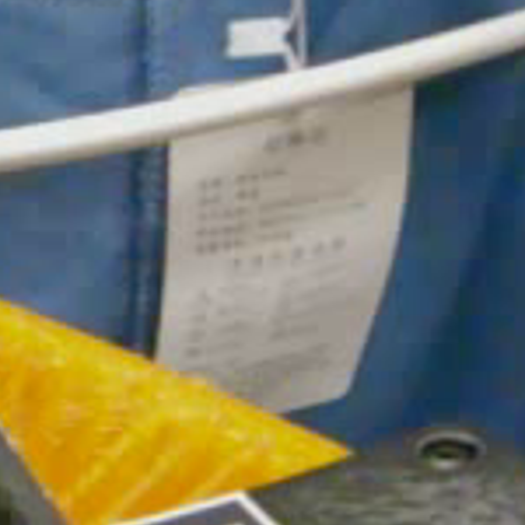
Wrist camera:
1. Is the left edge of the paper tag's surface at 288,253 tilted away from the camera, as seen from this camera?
no
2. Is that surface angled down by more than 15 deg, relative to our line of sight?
yes
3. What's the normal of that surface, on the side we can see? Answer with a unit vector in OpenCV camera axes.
[0.42, 0.44, -0.79]
